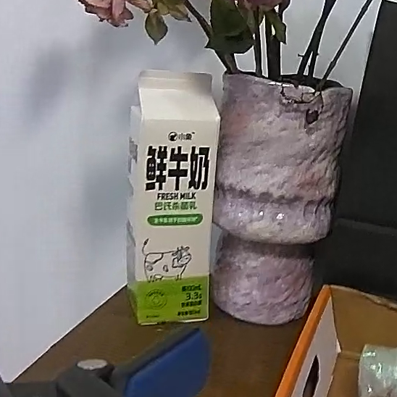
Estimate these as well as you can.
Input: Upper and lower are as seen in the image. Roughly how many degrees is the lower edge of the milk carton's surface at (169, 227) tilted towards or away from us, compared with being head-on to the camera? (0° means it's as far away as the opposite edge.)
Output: 20 degrees away
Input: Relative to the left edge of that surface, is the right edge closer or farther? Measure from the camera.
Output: farther
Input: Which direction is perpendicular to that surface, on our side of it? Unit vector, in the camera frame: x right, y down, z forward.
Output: x=0.24, y=0.29, z=-0.93
